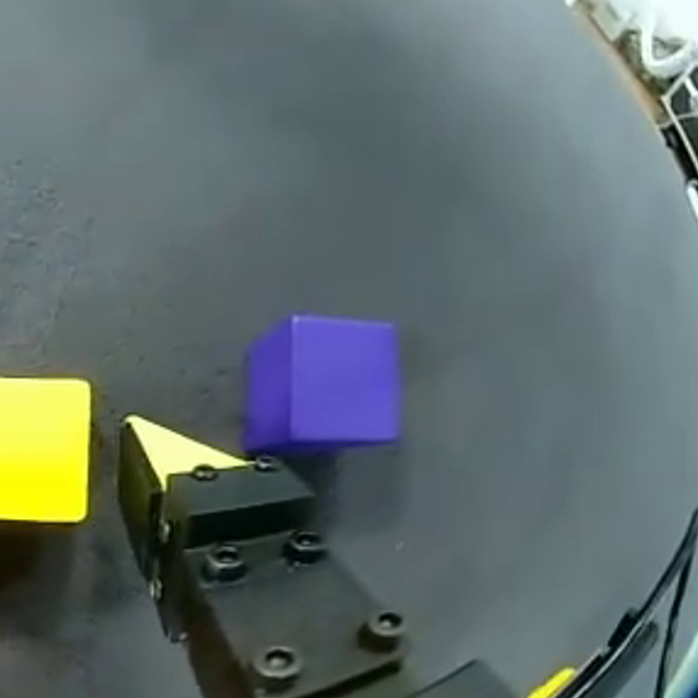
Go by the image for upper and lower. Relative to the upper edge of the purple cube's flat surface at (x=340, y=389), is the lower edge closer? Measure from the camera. Yes
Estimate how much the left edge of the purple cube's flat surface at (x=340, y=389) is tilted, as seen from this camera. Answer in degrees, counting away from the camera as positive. -30
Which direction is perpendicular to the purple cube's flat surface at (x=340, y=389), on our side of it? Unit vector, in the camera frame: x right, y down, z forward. x=0.50, y=-0.24, z=-0.83
